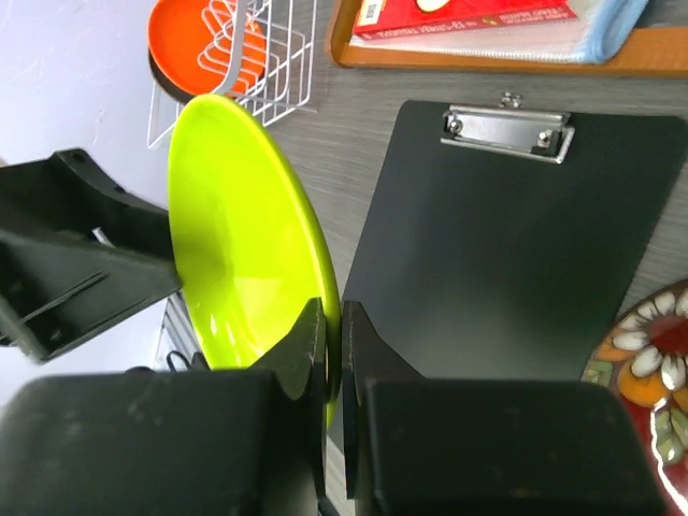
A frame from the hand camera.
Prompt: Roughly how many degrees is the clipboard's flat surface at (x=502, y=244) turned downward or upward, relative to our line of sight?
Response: Upward by 8°.

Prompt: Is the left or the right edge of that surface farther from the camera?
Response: The left edge.

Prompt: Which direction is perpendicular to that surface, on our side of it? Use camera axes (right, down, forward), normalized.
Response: (-0.79, -0.09, -0.61)

